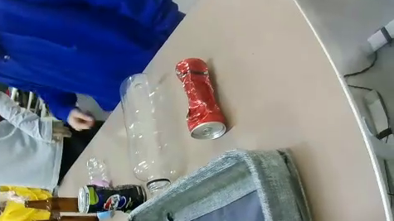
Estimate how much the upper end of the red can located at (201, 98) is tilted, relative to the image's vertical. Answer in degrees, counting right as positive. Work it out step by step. Ends: upper (190, 57); lower (211, 139)
Result: -14
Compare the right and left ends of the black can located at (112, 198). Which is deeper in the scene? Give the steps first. Ends: right (146, 196); left (78, 200)
Axis, left to right (right, down, forward): [0.81, 0.07, 0.59]
Result: right
